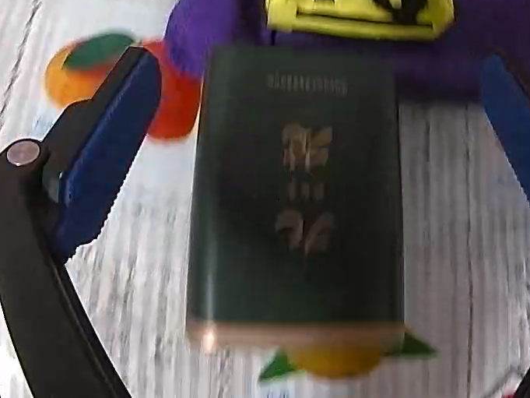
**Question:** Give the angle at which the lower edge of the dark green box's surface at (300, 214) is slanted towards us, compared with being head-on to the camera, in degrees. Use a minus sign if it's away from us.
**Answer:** 2

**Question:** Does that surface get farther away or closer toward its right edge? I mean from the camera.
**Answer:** Farther away

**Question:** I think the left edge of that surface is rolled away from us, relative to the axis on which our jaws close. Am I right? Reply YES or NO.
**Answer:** NO

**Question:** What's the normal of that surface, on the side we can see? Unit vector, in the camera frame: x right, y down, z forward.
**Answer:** [0.10, -0.06, -0.99]

